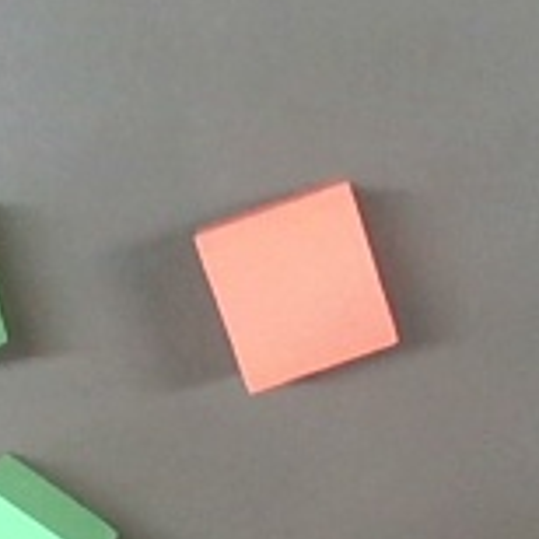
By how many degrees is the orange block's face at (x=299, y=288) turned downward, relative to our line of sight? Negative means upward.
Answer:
2
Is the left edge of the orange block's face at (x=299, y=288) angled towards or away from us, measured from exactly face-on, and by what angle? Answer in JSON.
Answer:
{"direction": "towards", "degrees": 4}
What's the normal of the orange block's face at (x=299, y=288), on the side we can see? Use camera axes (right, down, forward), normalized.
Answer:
x=0.05, y=0.03, z=-1.00
